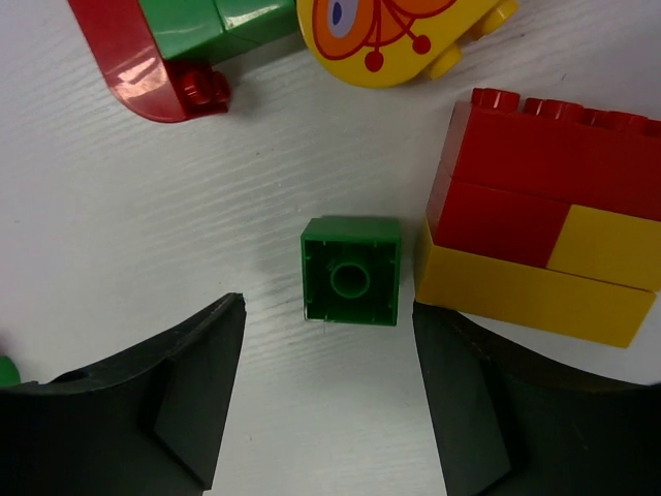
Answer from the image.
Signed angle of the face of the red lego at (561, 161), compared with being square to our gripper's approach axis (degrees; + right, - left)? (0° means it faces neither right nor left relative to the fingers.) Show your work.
Normal (right, down, forward): [-0.14, 0.35, -0.92]
Fingers: [0.00, -0.76, 0.65]
Result: -9
